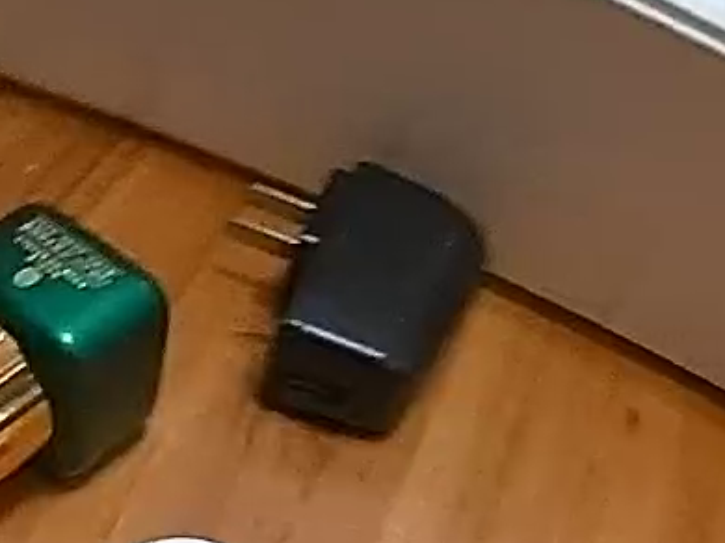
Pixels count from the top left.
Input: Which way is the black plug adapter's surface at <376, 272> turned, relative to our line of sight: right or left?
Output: Right.
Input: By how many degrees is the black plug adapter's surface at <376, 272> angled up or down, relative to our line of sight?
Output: 42° up.
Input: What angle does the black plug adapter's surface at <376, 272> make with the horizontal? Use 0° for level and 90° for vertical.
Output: 6°.
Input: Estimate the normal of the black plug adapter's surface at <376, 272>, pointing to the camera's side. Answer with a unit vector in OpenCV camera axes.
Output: x=0.30, y=-0.63, z=-0.71
